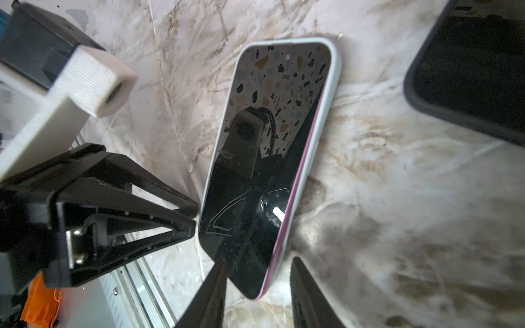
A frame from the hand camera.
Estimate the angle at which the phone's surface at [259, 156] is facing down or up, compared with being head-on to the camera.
6° up
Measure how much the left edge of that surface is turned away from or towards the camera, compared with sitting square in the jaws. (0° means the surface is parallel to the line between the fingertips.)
37° away
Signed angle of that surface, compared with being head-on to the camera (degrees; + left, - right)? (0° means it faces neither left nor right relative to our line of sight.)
37
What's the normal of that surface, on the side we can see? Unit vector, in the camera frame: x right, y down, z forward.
[-0.58, -0.06, -0.81]
